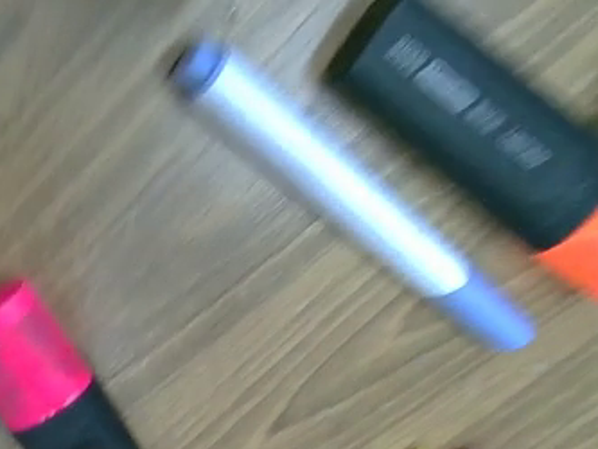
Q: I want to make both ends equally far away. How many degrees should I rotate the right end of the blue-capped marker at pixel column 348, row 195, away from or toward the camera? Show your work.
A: Ends: right column 524, row 346; left column 182, row 54
Axis, left to right (right, down, forward): (0.69, 0.57, 0.45)
Result: Turn it toward the camera by 30°
